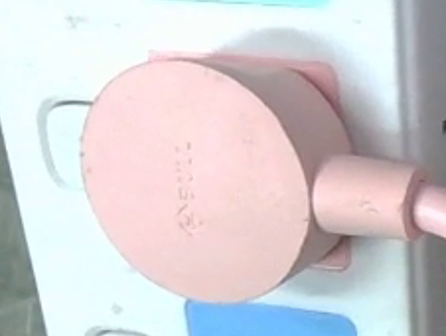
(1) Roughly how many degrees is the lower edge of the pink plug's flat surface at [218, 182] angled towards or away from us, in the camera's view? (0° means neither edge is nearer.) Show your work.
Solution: Normal (right, down, forward): [-0.55, 0.16, -0.82]
Result: Away by 12 degrees
